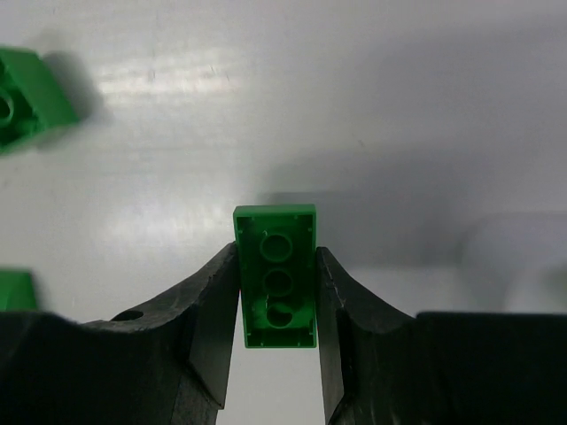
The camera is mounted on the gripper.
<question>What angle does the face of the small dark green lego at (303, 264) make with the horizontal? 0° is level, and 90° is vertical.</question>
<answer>4°.</answer>
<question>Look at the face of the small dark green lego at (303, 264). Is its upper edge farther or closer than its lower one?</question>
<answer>Closer.</answer>
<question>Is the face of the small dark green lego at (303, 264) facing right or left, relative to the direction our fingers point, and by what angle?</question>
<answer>Left by 1°.</answer>
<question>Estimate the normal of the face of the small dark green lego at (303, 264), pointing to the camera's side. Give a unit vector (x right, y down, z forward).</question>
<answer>(-0.05, 0.28, -0.96)</answer>
